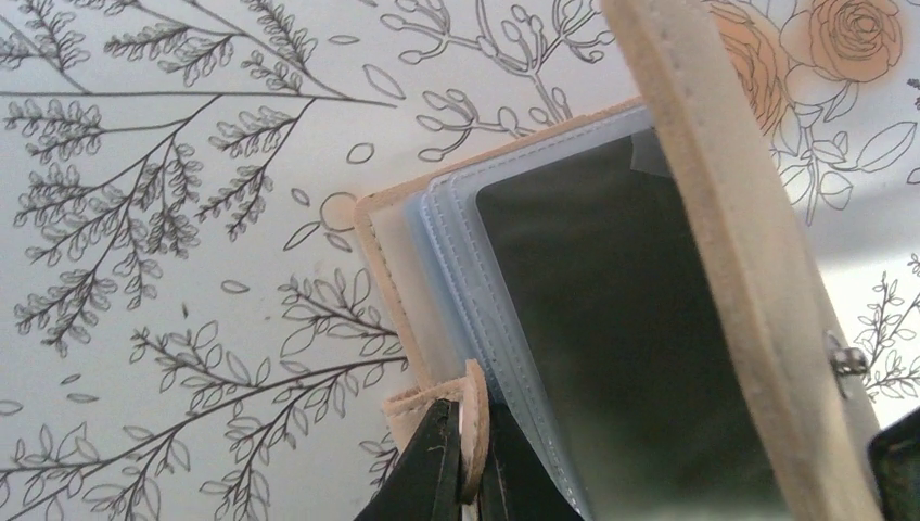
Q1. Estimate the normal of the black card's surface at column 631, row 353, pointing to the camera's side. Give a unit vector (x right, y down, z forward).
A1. (0.04, -0.04, -1.00)

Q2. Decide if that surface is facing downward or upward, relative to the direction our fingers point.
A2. Up.

